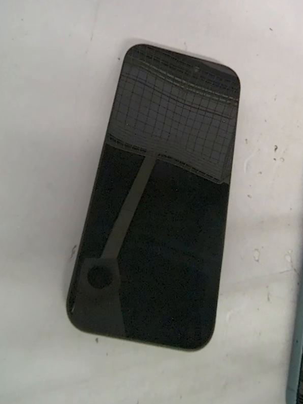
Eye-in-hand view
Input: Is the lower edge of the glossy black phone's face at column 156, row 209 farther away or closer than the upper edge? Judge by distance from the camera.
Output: Closer.
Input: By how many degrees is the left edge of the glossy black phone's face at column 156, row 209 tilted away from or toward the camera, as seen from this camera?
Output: Toward by 11 degrees.
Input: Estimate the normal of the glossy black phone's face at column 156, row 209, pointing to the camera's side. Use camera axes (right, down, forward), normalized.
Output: x=0.17, y=-0.18, z=-0.97
